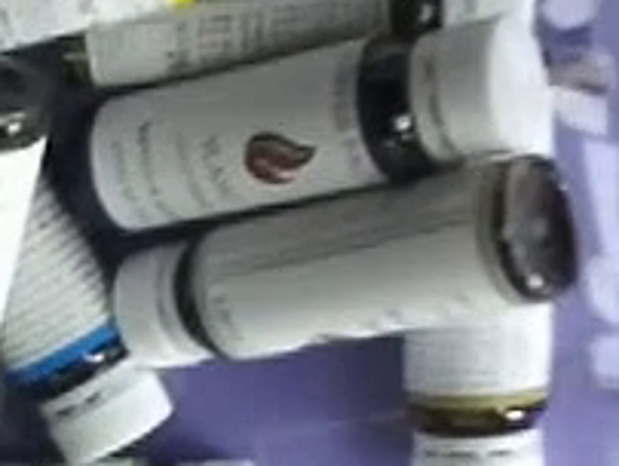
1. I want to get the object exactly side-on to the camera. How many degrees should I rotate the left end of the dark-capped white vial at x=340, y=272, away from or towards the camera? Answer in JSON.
{"turn": "towards", "degrees": 29}
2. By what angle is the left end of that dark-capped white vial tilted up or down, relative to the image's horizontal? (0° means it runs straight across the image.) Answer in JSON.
{"direction": "down", "degrees": 11}
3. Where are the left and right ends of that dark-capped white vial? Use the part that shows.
x=119, y=315 and x=576, y=226
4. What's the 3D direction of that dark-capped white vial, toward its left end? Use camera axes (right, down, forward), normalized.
x=-0.86, y=0.16, z=0.49
